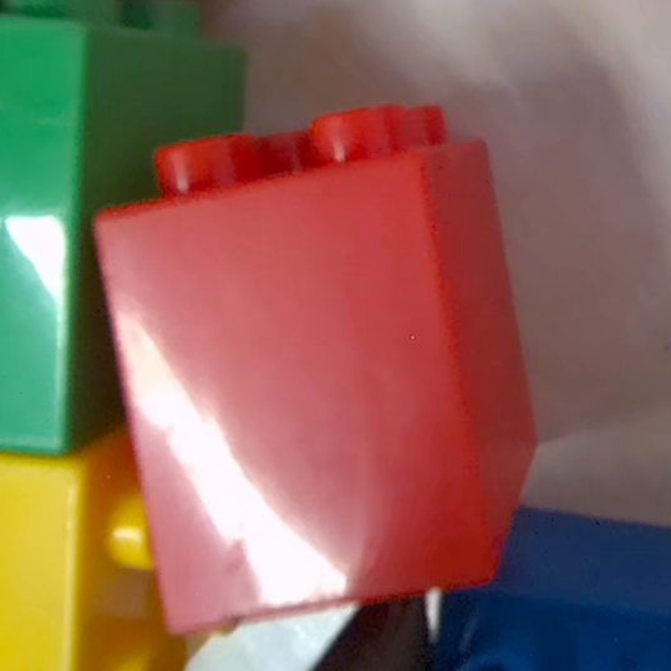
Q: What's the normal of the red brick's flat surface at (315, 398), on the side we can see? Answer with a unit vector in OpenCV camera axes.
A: x=-0.33, y=0.22, z=-0.92
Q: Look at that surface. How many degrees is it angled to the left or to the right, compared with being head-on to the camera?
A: Left by 21°.
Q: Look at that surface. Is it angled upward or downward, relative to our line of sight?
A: Down.
